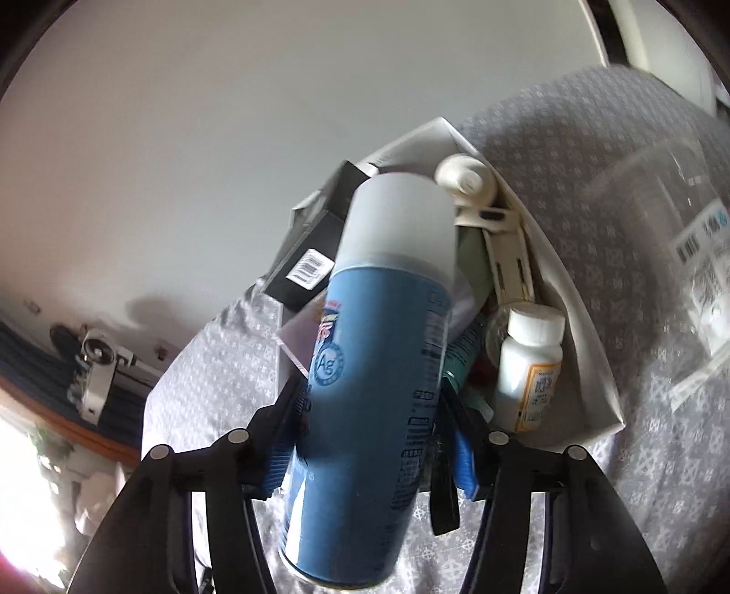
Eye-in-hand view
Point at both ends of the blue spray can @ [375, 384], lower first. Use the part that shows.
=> [331, 587] and [411, 174]
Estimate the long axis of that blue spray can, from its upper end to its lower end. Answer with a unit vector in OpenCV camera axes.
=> [-0.19, 0.95, -0.26]
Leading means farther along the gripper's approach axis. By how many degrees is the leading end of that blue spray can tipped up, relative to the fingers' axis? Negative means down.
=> 62
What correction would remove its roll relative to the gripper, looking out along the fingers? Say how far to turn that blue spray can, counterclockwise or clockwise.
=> turn it counterclockwise by 12°
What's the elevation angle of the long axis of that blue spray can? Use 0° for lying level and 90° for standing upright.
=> 9°
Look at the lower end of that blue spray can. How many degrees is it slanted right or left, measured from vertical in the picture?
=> left by 11°
